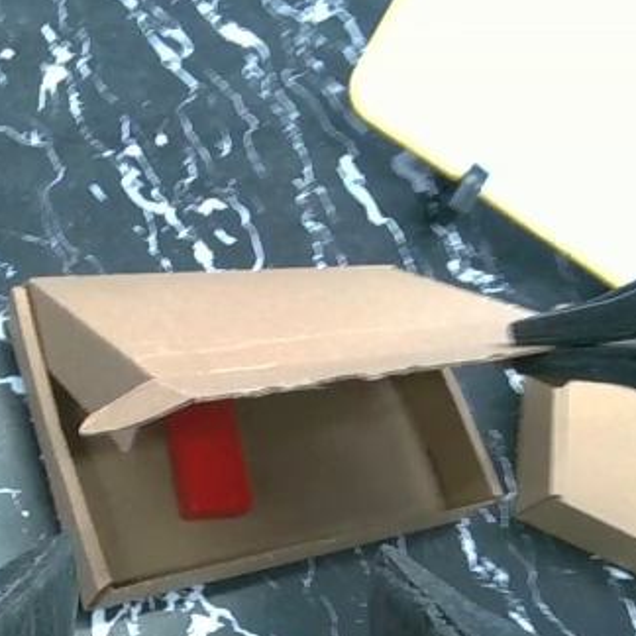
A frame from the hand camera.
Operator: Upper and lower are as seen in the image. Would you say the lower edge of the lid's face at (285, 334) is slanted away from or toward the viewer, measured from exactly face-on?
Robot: Toward the viewer
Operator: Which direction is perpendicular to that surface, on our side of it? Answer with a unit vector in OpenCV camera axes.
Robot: x=0.07, y=-0.97, z=-0.23
